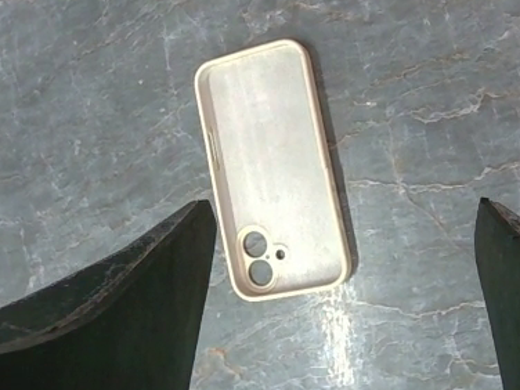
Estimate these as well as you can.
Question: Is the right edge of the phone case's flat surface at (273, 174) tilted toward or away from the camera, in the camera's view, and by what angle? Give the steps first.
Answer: Normal (right, down, forward): (-0.42, 0.05, -0.90)
Result: toward by 24°

